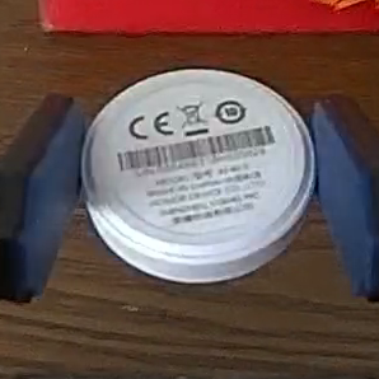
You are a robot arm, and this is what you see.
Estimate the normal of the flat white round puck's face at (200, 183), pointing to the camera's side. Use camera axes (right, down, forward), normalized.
(-0.02, -0.54, -0.84)
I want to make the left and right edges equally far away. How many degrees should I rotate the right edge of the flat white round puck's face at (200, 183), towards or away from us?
Turn it 1 deg away from us.
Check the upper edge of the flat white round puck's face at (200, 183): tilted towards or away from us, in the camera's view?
Away.
